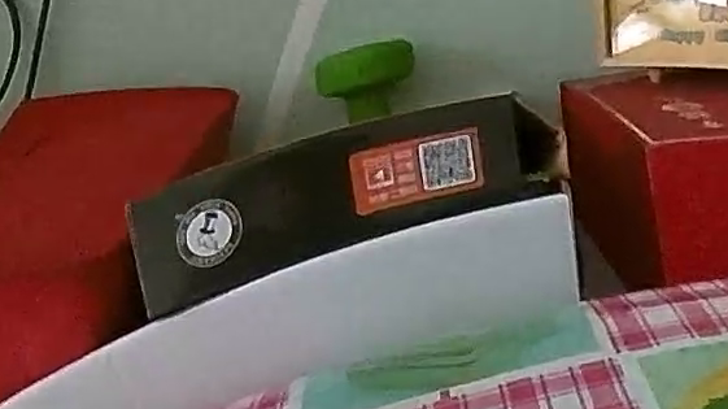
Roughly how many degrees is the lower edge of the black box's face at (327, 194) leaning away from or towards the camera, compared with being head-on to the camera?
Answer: towards the camera by 6°
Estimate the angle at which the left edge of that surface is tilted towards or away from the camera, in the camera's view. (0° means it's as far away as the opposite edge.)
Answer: away from the camera by 3°
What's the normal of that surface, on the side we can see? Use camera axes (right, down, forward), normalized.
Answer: x=0.00, y=-0.09, z=-1.00
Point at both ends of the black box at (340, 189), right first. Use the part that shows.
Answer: (554, 129) and (137, 277)
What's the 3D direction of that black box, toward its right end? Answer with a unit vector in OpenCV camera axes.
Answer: x=0.96, y=-0.28, z=0.02
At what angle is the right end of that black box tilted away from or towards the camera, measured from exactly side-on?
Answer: 0°
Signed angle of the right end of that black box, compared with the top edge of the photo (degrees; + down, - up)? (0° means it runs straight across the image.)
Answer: -20
